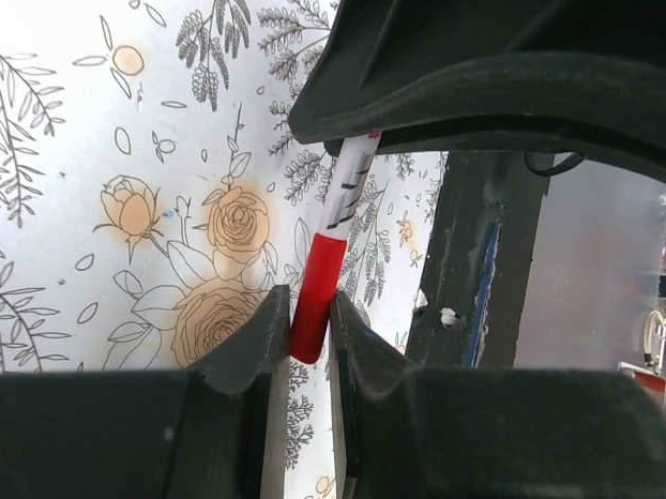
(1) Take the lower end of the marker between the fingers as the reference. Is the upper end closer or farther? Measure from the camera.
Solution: closer
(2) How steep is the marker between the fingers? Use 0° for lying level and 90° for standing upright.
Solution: 14°
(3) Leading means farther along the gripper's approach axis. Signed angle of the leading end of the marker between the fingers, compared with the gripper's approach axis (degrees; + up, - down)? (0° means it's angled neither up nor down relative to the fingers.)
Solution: 48
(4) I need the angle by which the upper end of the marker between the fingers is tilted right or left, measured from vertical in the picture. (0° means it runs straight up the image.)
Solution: 15° right
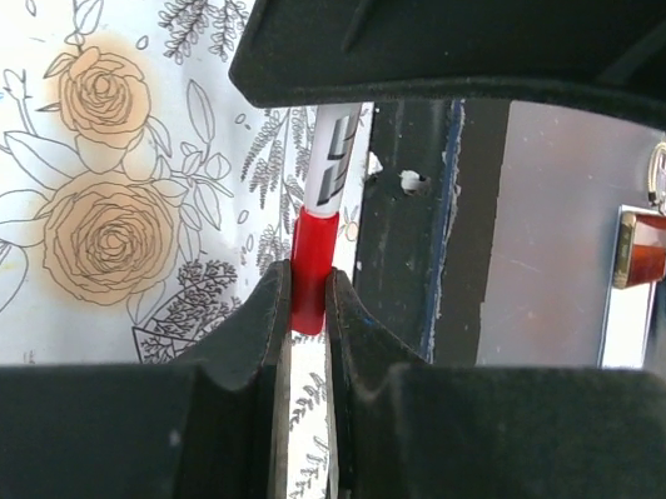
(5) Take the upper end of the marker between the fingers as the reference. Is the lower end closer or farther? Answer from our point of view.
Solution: farther
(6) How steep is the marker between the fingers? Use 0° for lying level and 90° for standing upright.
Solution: 22°
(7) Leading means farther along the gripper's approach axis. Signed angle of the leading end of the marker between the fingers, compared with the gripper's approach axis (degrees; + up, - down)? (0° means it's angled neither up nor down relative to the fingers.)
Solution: 70
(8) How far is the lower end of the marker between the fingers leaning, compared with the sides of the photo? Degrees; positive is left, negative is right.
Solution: 9
